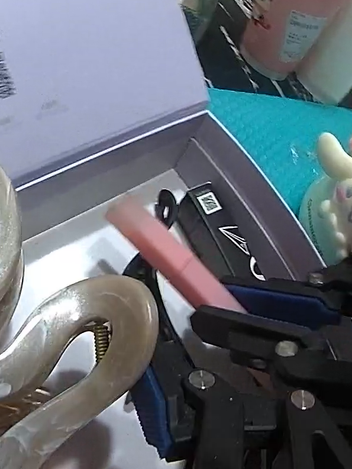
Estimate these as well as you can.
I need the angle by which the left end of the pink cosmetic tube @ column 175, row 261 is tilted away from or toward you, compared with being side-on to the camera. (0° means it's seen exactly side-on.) Toward me by 2°.
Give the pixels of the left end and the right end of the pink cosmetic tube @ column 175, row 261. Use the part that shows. column 113, row 201 and column 235, row 322
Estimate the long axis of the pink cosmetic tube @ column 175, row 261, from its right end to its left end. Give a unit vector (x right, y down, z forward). (-0.73, -0.68, 0.01)
